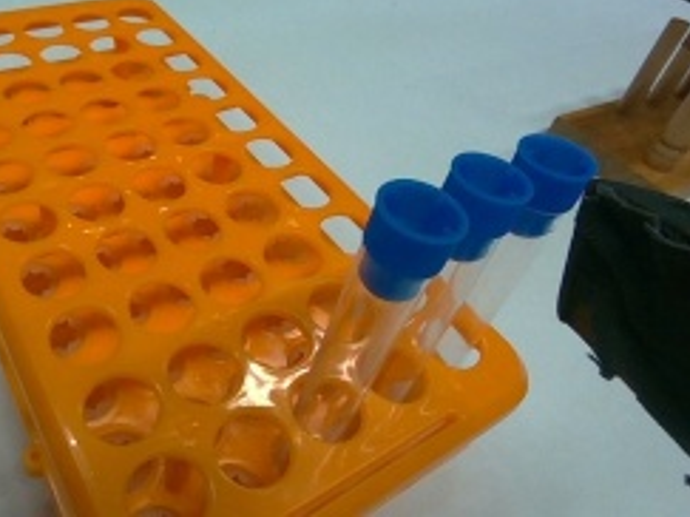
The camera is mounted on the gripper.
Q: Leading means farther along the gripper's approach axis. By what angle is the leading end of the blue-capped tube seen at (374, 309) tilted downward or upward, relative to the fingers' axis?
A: Down by 62 deg.
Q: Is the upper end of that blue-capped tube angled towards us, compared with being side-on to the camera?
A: Yes.
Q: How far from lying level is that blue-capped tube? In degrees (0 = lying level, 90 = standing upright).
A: 85 deg.
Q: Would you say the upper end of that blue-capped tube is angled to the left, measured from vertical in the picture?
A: No.
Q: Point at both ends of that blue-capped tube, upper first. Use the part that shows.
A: (433, 187) and (313, 435)
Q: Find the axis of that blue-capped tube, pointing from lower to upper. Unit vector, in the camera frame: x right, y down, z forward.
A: (0.23, -0.60, -0.76)
